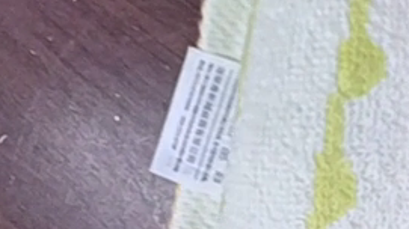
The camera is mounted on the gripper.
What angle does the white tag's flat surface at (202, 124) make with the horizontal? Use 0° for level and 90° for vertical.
3 degrees

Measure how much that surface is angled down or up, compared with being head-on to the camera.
up by 1 degree

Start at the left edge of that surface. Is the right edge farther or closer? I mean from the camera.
closer

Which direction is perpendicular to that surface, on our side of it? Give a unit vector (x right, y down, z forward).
(-0.44, -0.03, -0.90)

